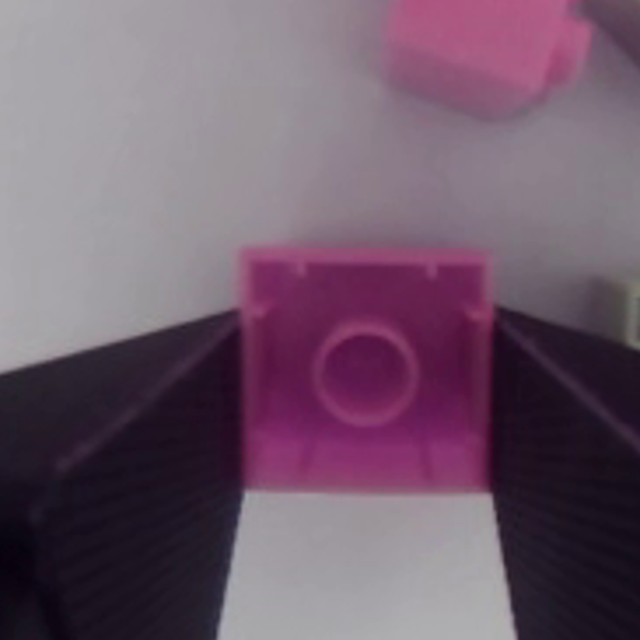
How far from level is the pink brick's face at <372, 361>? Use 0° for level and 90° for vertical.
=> 2 deg.
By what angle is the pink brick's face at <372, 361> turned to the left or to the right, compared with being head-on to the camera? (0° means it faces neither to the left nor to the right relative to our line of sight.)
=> 2 deg left.
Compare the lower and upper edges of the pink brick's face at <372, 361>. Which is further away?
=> Lower.
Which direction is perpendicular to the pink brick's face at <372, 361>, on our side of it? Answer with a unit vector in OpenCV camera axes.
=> [-0.10, 0.17, -0.98]
